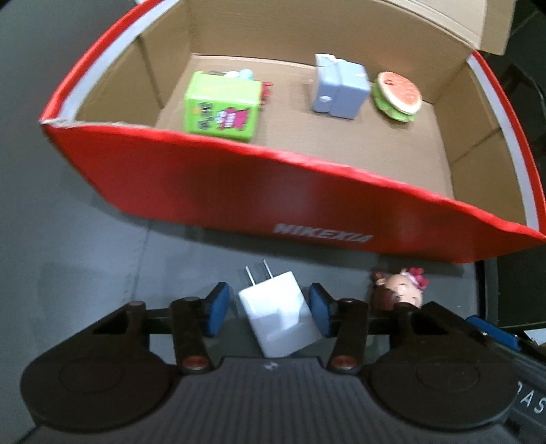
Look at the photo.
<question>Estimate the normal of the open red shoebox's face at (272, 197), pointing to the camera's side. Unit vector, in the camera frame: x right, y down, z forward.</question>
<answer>x=-0.15, y=0.94, z=-0.32</answer>
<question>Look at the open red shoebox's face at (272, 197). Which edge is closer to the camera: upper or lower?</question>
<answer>Upper.</answer>
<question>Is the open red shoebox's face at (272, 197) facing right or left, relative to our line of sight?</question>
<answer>Left.</answer>
